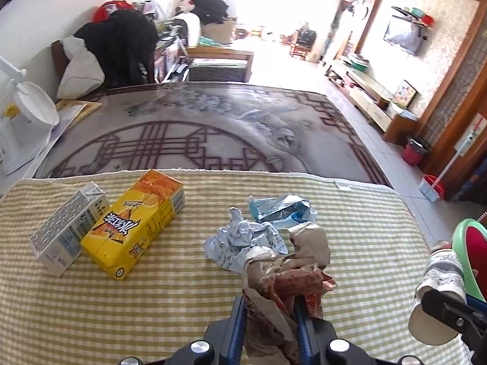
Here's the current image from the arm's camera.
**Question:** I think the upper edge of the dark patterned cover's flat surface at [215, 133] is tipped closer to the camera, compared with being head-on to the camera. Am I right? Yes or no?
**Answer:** No.

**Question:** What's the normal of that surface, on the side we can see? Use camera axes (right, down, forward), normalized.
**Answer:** [0.12, -0.72, -0.68]

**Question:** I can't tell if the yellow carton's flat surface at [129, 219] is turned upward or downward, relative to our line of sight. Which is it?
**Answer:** Upward.

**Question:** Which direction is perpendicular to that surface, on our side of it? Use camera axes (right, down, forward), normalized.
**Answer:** [0.13, -0.73, -0.68]

